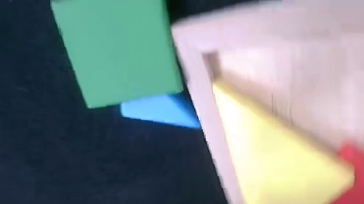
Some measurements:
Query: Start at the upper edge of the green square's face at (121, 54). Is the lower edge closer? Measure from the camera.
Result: no
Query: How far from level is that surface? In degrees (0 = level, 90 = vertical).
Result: 10°
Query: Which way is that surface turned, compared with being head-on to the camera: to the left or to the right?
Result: left
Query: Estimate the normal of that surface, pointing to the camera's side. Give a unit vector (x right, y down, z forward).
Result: x=-0.30, y=0.33, z=-0.90
